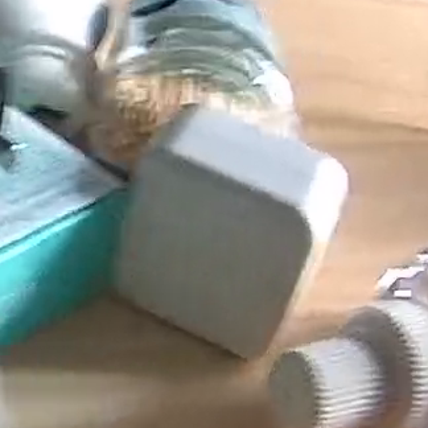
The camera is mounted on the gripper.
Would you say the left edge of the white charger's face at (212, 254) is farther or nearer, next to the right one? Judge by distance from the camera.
farther
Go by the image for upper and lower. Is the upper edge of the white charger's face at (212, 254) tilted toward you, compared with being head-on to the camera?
yes
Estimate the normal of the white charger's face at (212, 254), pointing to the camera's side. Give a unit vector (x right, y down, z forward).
(-0.29, 0.46, -0.84)
